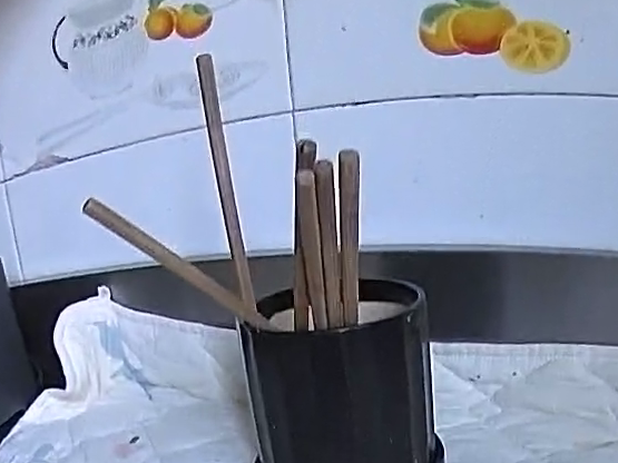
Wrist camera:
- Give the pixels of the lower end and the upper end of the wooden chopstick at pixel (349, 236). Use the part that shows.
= (351, 324) and (348, 149)
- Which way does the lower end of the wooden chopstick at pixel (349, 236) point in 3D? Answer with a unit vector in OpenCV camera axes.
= x=0.07, y=0.66, z=0.75
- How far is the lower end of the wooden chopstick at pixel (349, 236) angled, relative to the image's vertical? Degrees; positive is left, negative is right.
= -1
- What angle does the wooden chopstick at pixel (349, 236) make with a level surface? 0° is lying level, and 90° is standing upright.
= 50°
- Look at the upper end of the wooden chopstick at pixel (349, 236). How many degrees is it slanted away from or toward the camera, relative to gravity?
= 40° toward
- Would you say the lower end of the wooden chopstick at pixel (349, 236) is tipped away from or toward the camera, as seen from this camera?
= away
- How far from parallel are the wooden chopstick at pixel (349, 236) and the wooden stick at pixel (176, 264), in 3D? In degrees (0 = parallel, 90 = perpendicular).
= 35°
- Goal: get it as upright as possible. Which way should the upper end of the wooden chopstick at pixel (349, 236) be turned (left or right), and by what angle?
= turn it 4° left
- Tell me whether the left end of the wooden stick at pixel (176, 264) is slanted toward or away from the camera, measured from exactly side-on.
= toward
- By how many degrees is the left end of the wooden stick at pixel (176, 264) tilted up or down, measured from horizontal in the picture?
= 35° up
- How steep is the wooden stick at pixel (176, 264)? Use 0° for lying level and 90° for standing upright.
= 46°
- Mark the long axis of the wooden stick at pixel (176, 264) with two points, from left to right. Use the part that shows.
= (84, 202) and (268, 329)
